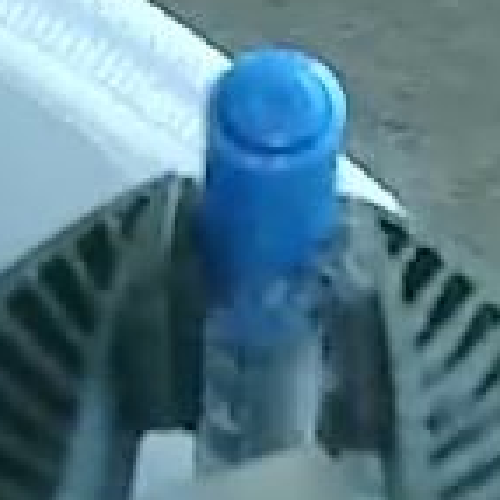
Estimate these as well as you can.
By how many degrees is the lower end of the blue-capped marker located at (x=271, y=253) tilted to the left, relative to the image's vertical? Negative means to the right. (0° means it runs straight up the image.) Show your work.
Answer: Ends: lower (x=259, y=468); upper (x=281, y=50)
Result: 3
